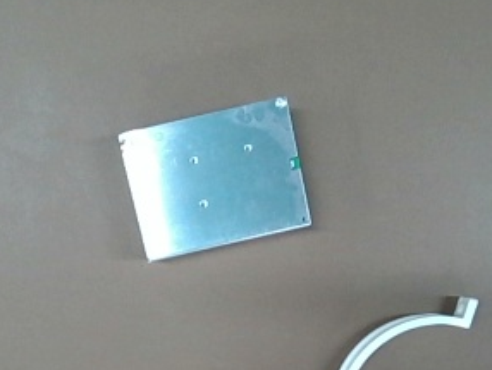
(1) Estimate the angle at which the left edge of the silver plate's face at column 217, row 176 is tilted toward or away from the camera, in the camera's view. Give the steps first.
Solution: Normal (right, down, forward): x=0.08, y=-0.03, z=-1.00
Result: 2° toward
